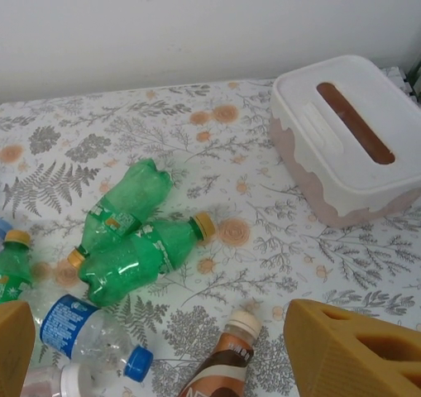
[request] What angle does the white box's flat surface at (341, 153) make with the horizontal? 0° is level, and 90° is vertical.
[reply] 1°
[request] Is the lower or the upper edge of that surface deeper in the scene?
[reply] The upper edge
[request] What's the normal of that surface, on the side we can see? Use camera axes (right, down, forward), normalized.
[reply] [-0.03, -0.51, -0.86]
